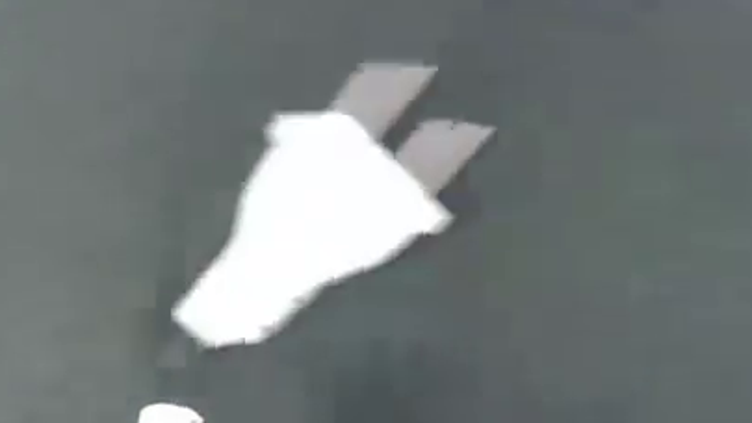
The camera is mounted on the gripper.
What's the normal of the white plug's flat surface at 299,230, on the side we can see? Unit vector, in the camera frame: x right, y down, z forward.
(0.09, -0.10, -0.99)
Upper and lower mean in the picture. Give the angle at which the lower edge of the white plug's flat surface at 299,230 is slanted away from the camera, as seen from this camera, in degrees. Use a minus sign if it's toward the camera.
-5
